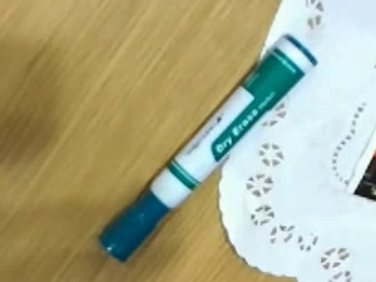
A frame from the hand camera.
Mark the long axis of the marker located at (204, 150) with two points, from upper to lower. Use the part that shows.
(303, 45) and (108, 253)

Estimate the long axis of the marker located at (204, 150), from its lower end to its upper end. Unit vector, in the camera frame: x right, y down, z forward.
(0.68, -0.73, -0.10)

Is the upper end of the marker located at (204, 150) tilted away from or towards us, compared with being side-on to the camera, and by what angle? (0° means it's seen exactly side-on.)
5 deg towards us

